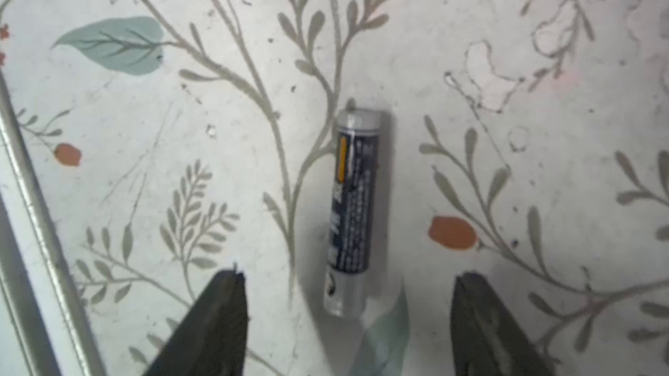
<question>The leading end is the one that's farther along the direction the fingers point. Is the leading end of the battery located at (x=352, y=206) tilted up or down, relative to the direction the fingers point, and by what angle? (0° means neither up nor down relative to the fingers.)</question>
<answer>Up by 66°</answer>
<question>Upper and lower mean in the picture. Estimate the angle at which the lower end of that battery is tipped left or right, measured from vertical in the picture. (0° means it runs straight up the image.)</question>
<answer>Left by 5°</answer>
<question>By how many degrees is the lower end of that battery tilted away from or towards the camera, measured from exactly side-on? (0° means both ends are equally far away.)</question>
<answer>Away by 23°</answer>
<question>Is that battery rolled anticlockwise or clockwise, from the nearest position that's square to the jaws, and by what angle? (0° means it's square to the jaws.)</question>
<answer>Clockwise by 6°</answer>
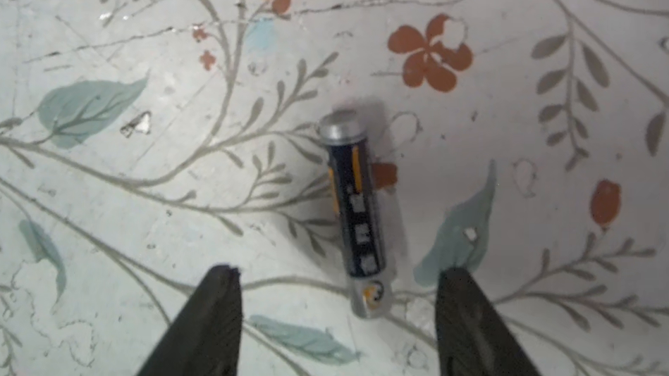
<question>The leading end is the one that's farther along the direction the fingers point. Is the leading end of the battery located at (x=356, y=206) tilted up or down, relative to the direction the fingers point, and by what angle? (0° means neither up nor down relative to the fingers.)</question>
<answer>Up by 72°</answer>
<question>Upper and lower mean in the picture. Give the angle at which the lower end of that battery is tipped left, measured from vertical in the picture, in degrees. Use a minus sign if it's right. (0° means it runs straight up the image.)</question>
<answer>-9</answer>
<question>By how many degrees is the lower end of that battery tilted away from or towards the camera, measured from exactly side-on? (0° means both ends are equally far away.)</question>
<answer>Away by 29°</answer>
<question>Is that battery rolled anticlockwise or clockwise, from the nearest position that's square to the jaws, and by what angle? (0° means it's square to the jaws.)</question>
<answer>Anticlockwise by 9°</answer>
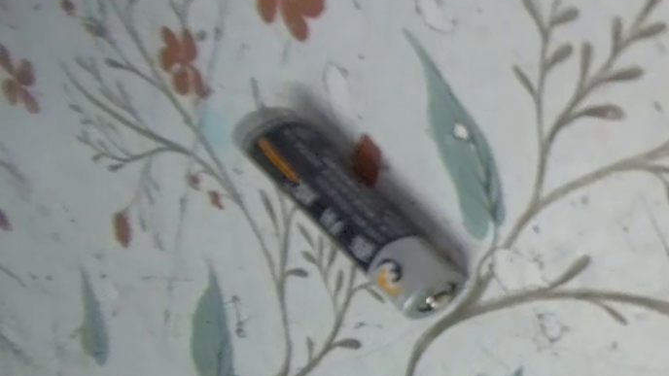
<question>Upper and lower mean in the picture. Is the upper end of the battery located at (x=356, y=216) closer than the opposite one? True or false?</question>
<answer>False</answer>
